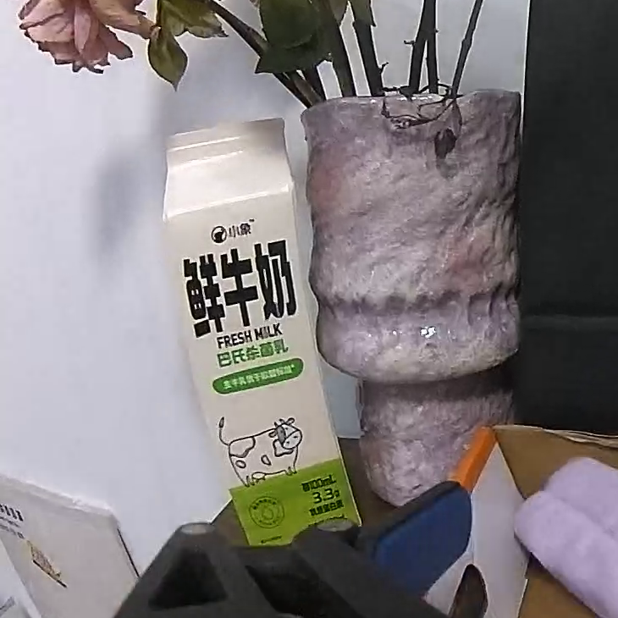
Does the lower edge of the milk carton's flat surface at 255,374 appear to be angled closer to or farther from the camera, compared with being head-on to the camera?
farther from the camera

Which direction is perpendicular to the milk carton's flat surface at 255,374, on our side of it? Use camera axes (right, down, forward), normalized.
(0.10, 0.23, -0.97)

